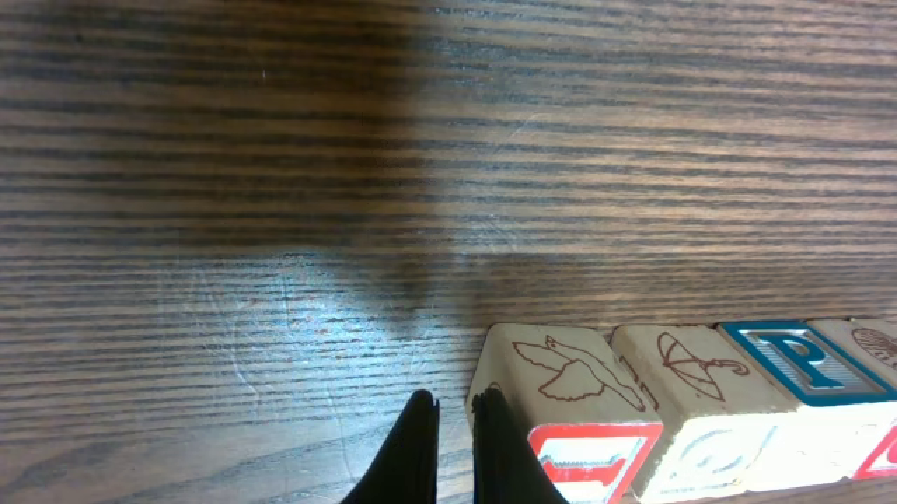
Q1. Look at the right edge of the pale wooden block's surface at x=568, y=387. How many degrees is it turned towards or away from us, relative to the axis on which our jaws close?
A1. away by 9 degrees

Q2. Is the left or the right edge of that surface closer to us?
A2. left

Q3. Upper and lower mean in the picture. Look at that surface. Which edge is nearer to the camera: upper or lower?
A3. lower

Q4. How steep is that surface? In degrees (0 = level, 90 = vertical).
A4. 87 degrees

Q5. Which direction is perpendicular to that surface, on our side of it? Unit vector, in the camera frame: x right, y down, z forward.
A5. (0.17, -0.84, -0.51)

